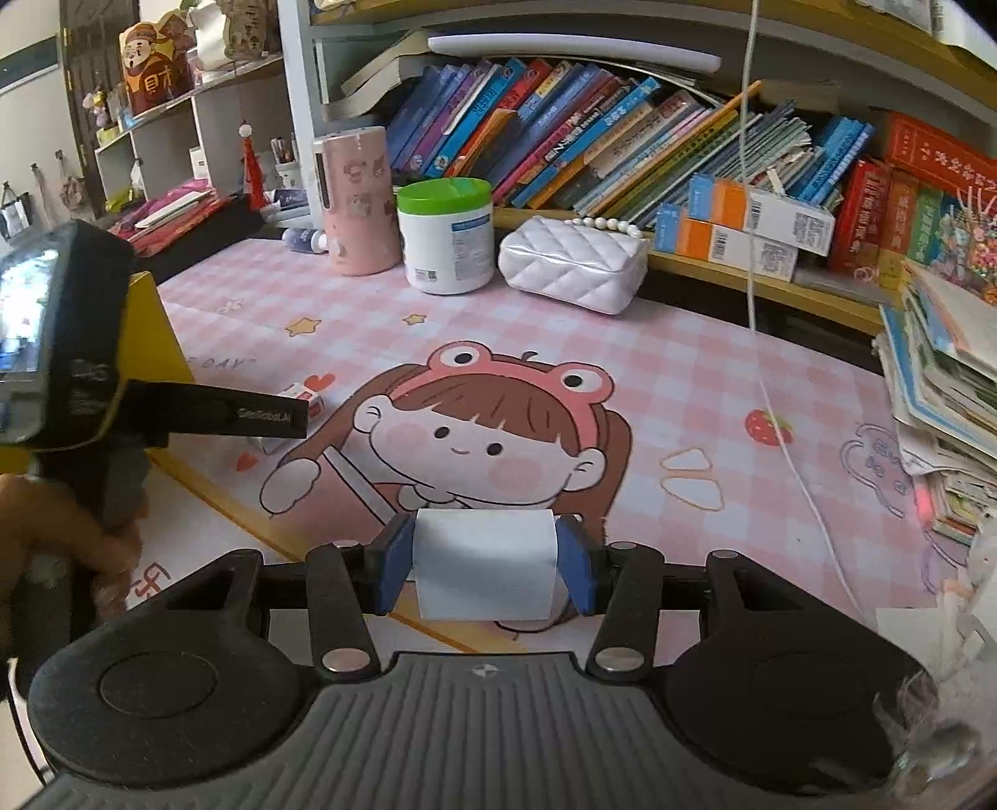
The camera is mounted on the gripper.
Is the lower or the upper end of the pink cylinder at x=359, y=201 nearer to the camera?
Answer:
upper
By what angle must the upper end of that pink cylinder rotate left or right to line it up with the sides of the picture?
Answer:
turn it 7 deg right
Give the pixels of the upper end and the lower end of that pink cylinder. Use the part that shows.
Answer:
x=351, y=129 and x=369, y=274
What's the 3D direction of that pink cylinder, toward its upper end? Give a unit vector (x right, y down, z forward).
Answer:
(0.00, -0.78, -0.63)
